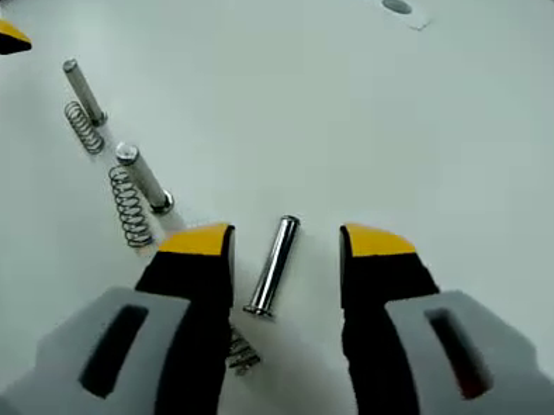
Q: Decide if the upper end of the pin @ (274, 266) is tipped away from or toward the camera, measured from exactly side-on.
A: Away from the camera
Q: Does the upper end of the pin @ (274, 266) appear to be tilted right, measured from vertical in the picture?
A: Yes
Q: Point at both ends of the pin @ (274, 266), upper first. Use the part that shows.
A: (292, 216) and (256, 315)
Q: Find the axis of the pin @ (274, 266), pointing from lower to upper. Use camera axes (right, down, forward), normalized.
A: x=0.30, y=-0.84, z=0.45
